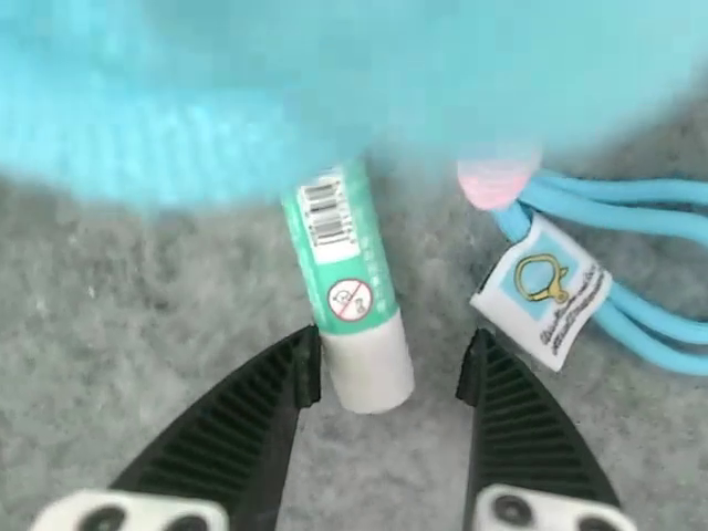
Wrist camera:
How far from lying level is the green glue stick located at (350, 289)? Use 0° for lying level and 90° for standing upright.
4°

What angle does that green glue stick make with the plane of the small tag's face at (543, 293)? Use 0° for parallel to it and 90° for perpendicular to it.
1°

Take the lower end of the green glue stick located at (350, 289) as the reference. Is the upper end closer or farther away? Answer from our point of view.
closer

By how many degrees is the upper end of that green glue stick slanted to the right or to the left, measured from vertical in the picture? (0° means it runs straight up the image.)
to the left by 13°

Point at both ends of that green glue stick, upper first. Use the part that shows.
(322, 169) and (378, 413)

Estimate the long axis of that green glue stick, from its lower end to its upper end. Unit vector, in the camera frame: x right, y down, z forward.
(-0.21, -0.95, -0.24)

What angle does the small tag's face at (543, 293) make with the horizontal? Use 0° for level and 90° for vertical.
3°

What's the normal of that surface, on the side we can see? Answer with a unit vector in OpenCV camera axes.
(0.05, 0.26, -0.97)

